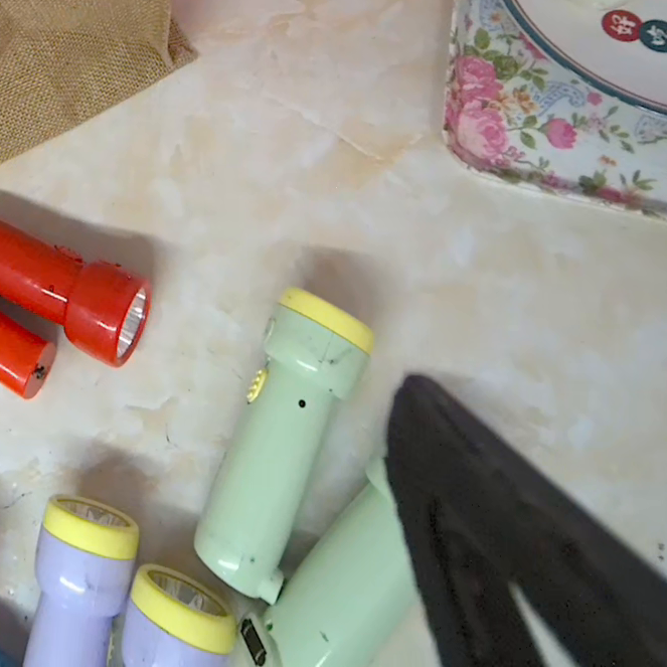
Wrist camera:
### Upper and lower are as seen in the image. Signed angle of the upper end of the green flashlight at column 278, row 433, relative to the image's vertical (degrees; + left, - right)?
-21

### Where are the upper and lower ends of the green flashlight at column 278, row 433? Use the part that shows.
column 327, row 302 and column 223, row 581

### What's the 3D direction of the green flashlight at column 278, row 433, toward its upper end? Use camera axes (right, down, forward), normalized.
x=0.41, y=-0.91, z=0.05

